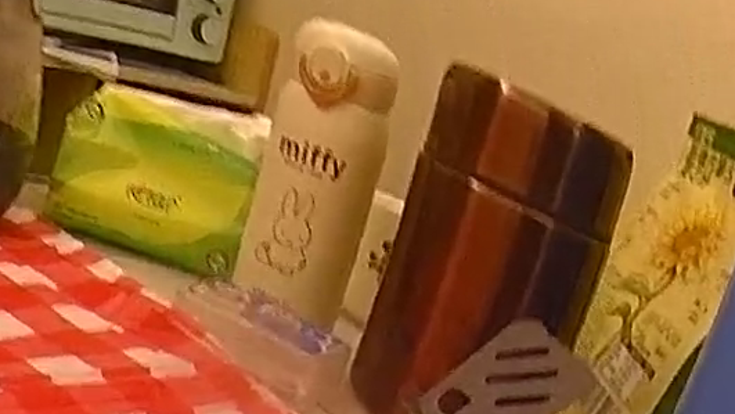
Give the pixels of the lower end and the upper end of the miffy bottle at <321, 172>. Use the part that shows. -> <279, 316> and <356, 28>
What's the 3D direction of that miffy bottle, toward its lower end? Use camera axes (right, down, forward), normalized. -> x=-0.34, y=0.93, z=0.15
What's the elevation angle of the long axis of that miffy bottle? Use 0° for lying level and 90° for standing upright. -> 89°.
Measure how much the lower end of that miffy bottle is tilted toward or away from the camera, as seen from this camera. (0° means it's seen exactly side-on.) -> 8° away.
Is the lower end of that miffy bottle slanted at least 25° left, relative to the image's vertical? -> No.
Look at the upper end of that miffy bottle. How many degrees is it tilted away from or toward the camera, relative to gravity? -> 0°.
